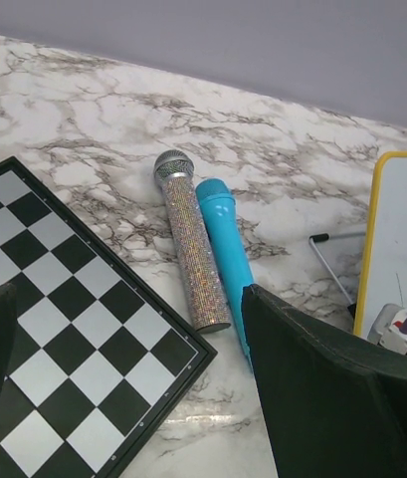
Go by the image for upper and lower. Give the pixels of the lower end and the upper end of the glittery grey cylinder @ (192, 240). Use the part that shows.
(216, 331) and (167, 151)
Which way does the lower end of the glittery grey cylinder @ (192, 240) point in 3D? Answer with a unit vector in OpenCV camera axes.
(0.25, 0.87, -0.42)
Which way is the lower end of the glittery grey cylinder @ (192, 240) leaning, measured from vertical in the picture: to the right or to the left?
right
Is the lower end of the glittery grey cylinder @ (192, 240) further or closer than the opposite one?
closer
